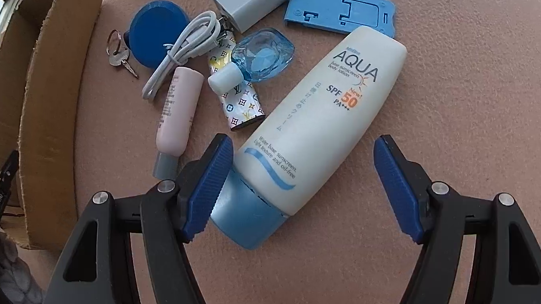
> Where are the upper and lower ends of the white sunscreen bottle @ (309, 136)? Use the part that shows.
(387, 33) and (224, 233)
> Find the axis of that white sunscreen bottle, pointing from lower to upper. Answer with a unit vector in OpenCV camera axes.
x=0.65, y=-0.76, z=0.00
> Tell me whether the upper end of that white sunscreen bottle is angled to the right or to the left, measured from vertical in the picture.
Right.
